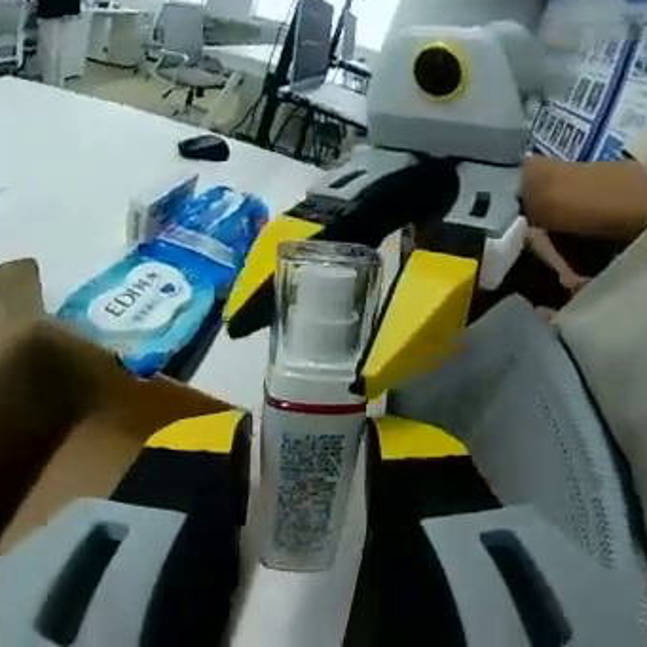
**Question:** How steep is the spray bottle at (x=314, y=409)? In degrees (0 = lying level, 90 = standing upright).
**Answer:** 62°

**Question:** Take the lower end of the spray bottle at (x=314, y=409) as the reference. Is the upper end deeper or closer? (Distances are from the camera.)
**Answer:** closer

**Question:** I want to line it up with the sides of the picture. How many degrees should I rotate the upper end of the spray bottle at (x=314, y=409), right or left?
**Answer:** turn it 6° left

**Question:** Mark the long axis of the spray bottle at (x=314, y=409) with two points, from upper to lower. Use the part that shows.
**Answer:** (x=329, y=243) and (x=296, y=571)

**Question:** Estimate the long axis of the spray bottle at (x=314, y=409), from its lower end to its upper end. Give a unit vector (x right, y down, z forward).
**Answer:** x=0.08, y=-0.95, z=-0.29

